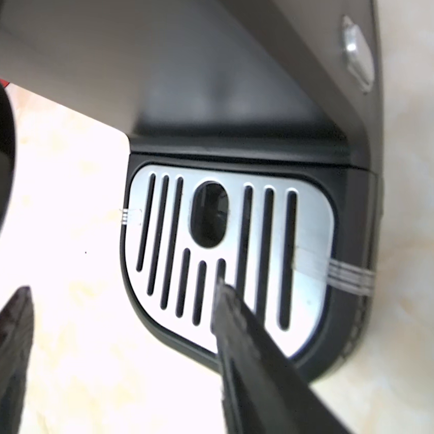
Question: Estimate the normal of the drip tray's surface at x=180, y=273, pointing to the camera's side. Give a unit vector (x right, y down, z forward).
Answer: [-0.41, -0.04, -0.91]

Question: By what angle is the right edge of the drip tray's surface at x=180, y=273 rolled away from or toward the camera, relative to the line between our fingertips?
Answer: toward the camera by 38°

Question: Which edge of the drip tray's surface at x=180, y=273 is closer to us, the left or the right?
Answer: the right edge

